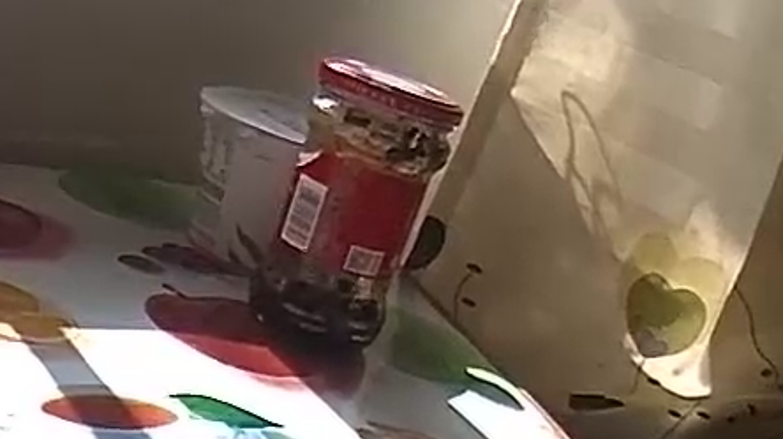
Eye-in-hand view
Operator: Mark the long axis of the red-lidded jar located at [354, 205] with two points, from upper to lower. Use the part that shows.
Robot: [402, 74] and [305, 336]
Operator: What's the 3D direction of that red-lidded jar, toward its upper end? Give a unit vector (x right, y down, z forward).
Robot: (0.36, -0.90, -0.24)
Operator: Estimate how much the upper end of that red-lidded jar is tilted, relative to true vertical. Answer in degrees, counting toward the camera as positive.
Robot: 0
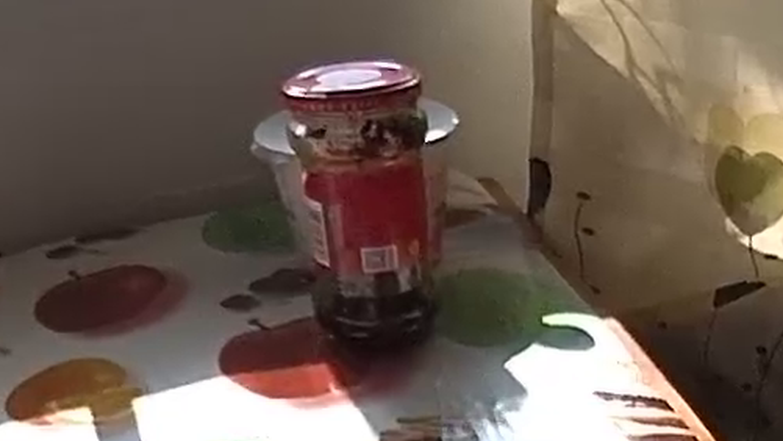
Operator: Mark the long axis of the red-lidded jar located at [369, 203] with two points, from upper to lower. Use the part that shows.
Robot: [355, 61] and [379, 347]
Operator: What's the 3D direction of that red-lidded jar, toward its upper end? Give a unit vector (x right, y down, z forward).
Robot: (-0.05, -0.92, -0.39)
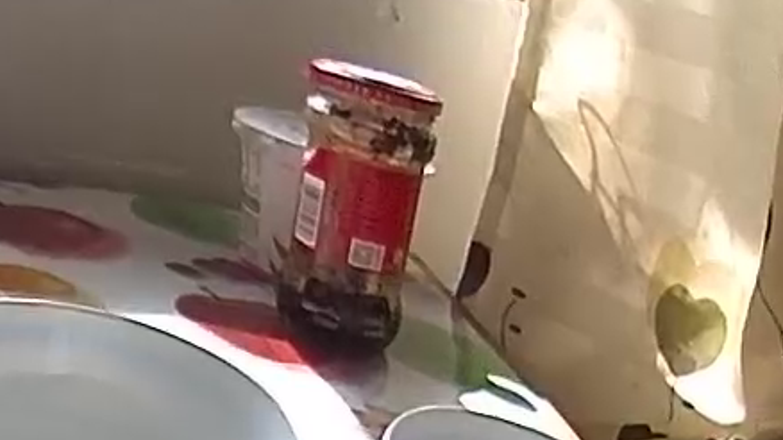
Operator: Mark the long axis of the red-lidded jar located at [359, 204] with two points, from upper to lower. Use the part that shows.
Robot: [383, 70] and [328, 339]
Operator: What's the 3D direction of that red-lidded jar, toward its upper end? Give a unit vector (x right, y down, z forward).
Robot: (0.27, -0.94, -0.19)
